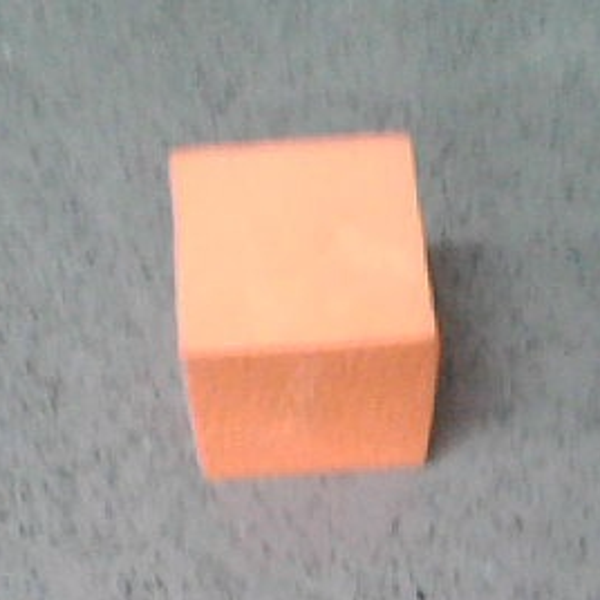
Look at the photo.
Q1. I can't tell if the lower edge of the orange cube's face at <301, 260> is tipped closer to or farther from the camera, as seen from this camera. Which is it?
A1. Closer.

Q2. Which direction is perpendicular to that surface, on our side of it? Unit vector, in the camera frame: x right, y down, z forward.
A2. (-0.01, -0.63, -0.77)

